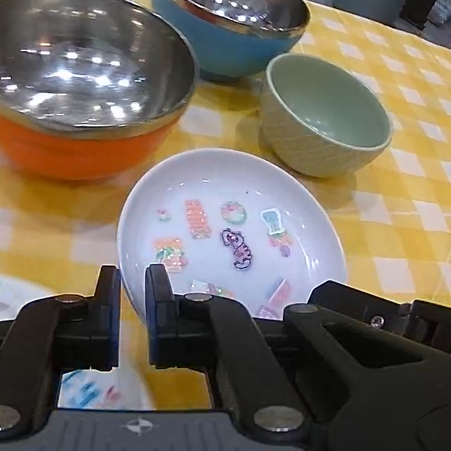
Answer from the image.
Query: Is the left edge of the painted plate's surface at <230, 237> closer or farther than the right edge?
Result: closer
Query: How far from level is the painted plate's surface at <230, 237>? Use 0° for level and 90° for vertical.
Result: 15°
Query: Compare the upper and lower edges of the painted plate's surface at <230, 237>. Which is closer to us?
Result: lower
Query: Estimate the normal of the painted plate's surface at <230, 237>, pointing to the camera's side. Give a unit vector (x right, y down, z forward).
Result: x=0.47, y=-0.35, z=-0.81
